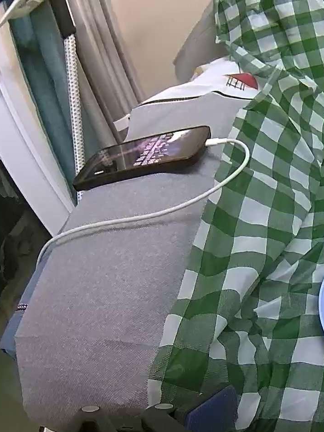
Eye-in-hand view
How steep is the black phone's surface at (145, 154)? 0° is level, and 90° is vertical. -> 7 degrees
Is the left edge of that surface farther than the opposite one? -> yes
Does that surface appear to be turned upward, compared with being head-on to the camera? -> yes
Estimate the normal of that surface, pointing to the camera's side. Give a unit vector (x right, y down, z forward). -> [-0.35, -0.75, -0.56]
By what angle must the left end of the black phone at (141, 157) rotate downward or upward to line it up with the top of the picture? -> turn it up by 16 degrees
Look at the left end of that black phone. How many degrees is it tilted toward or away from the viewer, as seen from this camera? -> away by 23 degrees
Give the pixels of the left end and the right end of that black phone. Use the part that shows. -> (72, 180) and (211, 140)
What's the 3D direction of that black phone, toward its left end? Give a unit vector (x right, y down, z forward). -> [-0.92, 0.17, 0.35]
